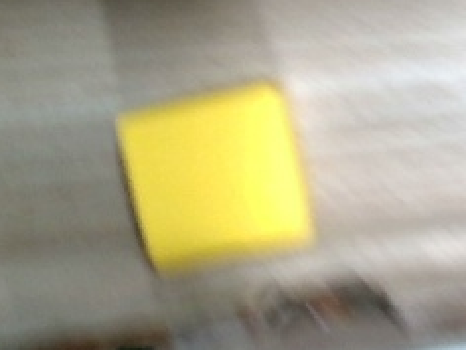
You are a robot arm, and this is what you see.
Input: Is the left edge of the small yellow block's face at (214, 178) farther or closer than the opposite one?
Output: farther
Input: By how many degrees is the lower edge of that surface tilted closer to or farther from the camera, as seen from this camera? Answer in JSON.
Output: {"direction": "farther", "degrees": 7}
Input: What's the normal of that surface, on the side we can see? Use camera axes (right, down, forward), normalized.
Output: [-0.14, 0.12, -0.98]
